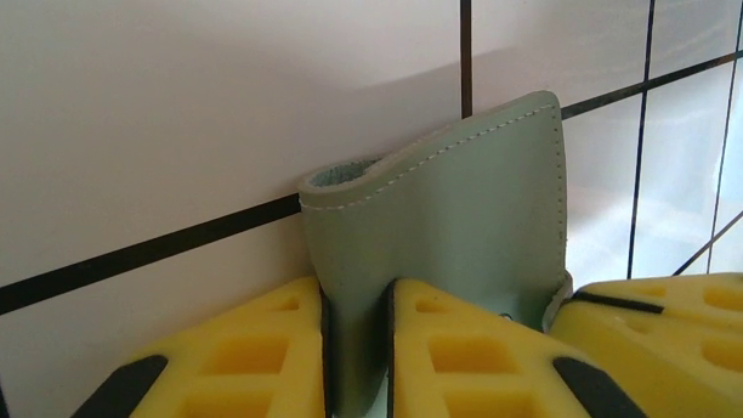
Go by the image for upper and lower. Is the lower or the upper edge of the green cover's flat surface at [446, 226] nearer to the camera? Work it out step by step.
Normal (right, down, forward): x=0.60, y=0.27, z=-0.75
Result: The upper edge.
